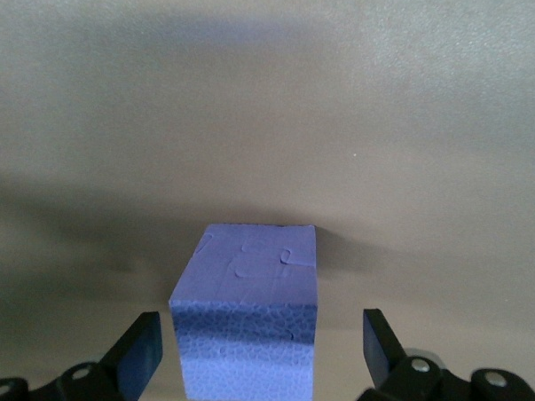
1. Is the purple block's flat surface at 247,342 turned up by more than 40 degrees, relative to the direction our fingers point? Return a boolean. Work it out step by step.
Normal (right, down, forward): (-0.10, 0.41, -0.90)
Fingers: (0.04, -0.15, 0.99)
Result: False
